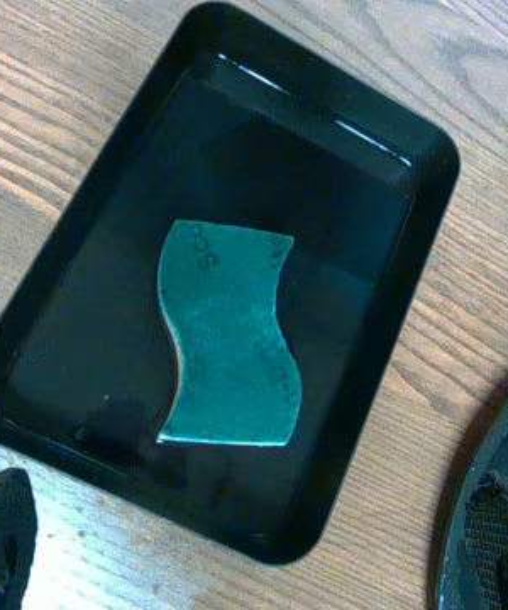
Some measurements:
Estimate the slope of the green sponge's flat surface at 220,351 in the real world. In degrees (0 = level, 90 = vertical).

3 deg

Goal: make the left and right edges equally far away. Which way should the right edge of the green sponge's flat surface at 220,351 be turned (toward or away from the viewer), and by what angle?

turn it 9 deg toward the viewer

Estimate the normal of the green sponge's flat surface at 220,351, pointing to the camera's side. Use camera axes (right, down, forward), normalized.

[0.22, -0.15, -0.96]

